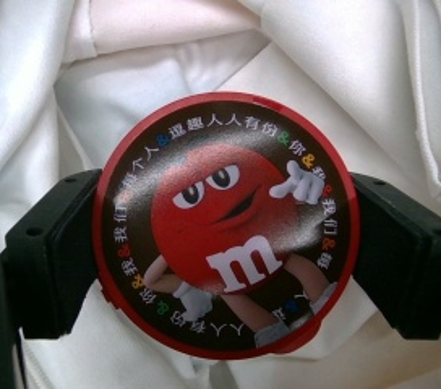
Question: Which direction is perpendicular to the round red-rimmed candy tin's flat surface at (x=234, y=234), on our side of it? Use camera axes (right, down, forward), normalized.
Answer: x=0.05, y=-0.05, z=-1.00

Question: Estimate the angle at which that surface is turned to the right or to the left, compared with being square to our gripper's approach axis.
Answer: 1 deg left

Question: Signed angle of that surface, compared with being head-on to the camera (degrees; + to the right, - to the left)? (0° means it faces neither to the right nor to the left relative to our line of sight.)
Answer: 5

